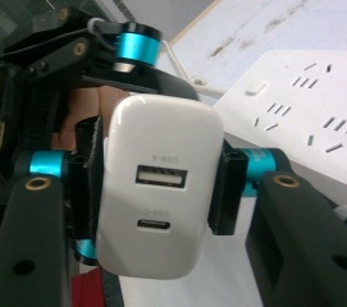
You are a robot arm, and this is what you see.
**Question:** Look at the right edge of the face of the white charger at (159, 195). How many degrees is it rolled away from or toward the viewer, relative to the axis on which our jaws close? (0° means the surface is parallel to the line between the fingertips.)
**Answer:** toward the viewer by 1 degree

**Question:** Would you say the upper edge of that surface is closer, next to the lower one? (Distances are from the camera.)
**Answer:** yes

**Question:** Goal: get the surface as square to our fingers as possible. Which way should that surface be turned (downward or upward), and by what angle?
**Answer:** turn it downward by 10 degrees

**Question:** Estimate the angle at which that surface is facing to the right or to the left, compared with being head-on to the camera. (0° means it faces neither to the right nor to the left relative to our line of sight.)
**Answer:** to the right by 7 degrees

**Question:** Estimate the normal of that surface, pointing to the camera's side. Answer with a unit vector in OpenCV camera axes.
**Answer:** [0.16, 0.14, -0.98]

